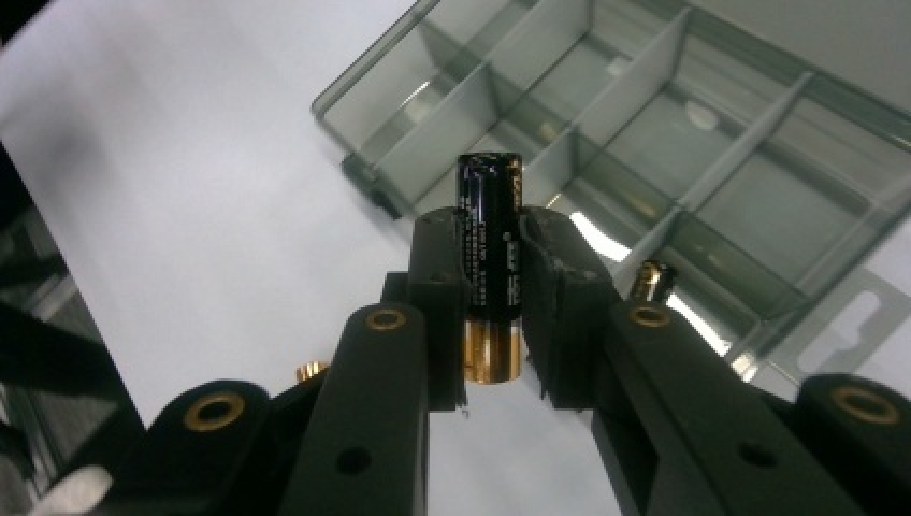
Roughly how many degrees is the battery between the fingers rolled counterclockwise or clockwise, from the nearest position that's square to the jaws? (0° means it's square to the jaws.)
2° counterclockwise.
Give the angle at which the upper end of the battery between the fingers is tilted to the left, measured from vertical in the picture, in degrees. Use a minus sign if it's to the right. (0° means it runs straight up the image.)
1
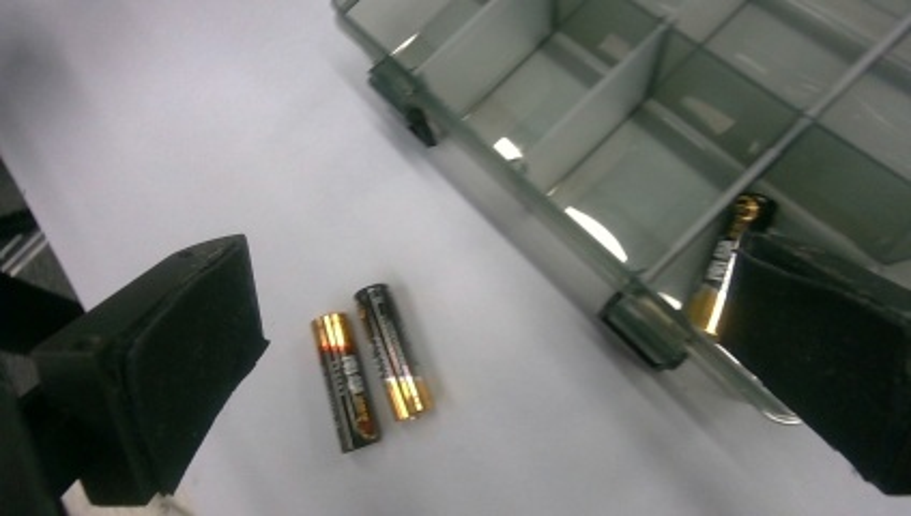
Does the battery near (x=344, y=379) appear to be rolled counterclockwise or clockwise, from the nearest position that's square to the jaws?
Counterclockwise.
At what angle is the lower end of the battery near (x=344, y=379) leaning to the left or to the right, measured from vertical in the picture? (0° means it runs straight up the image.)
13° to the right.
